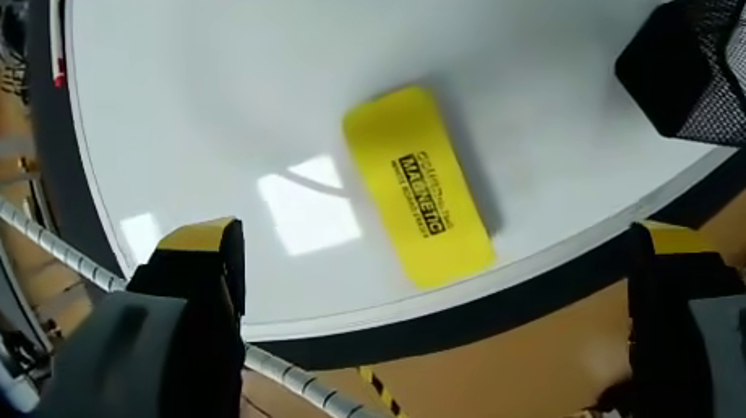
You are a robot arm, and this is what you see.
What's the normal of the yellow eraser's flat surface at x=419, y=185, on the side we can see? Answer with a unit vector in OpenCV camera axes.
x=-0.21, y=0.33, z=-0.92
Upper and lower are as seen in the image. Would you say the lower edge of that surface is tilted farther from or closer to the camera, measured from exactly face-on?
farther
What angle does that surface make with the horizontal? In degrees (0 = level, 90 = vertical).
4 degrees
